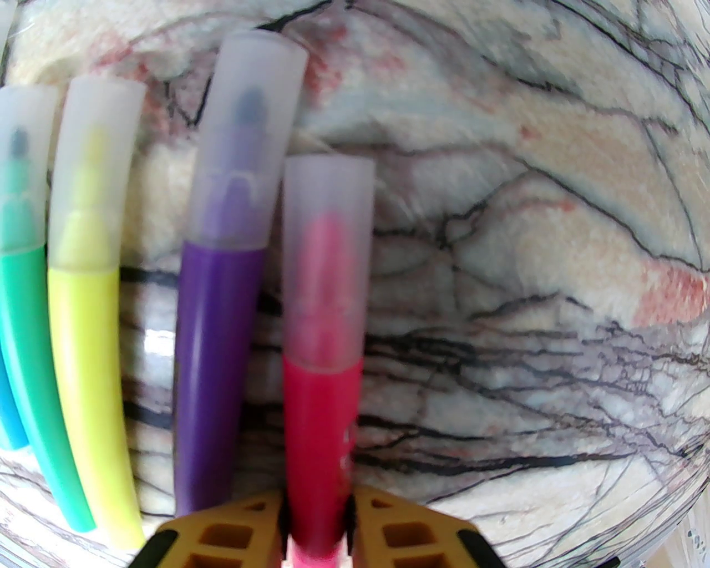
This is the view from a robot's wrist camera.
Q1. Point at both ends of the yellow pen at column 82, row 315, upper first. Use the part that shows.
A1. column 106, row 76 and column 129, row 549

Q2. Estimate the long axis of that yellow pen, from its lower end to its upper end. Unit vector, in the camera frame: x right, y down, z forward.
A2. [0.17, -0.96, -0.21]

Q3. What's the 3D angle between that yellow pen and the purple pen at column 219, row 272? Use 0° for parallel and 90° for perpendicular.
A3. 3 deg

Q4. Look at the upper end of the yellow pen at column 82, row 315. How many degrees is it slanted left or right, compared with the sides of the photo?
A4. left by 3 deg

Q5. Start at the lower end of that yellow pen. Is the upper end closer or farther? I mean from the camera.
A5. closer

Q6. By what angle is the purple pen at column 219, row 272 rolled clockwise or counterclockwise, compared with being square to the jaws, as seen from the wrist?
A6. clockwise by 11 deg

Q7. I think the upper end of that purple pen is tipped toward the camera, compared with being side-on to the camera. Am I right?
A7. yes

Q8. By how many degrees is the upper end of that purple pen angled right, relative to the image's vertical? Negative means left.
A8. 8

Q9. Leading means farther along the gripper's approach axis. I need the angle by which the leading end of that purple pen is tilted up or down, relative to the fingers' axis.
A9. up by 74 deg

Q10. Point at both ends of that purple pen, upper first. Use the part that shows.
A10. column 268, row 31 and column 204, row 518

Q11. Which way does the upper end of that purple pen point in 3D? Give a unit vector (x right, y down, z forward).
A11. [0.20, -0.97, -0.16]

